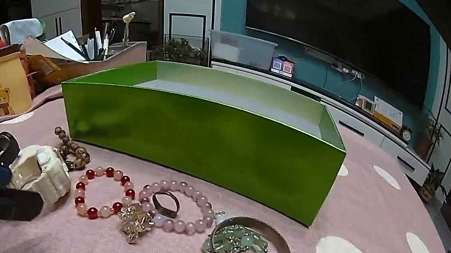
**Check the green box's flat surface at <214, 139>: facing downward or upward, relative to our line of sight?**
downward

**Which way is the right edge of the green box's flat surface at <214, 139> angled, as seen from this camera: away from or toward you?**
toward me

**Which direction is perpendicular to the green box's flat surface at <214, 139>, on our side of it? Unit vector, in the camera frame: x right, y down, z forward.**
(-0.30, 0.28, -0.91)

